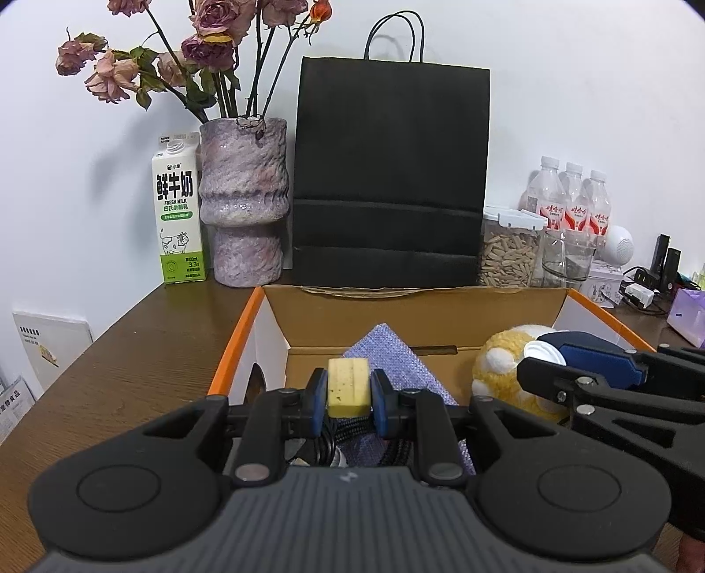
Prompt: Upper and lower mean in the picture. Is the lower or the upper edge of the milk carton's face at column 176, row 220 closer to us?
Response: upper

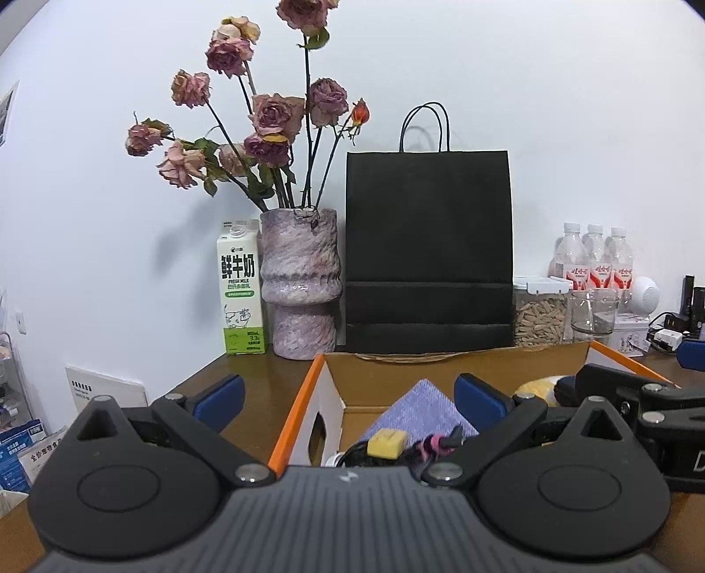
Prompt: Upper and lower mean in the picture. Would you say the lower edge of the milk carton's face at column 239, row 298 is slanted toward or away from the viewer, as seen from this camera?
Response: away

